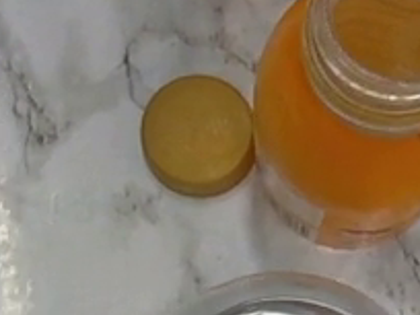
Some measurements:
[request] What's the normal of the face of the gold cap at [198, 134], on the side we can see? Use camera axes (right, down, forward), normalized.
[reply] (-0.06, -0.28, -0.96)
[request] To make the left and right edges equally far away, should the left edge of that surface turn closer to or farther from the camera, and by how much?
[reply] turn it closer to the camera by 4 degrees
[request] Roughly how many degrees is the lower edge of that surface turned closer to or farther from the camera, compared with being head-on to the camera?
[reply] closer to the camera by 18 degrees
